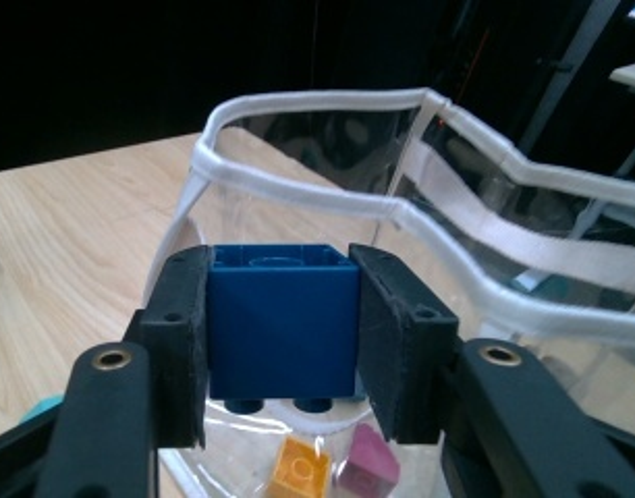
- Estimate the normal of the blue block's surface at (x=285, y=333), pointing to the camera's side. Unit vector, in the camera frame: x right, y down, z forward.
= [0.16, 0.15, -0.97]
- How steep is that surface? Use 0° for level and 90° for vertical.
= 62°
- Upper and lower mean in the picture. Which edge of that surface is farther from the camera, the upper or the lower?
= the lower edge
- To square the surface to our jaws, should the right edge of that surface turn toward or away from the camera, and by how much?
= 0°
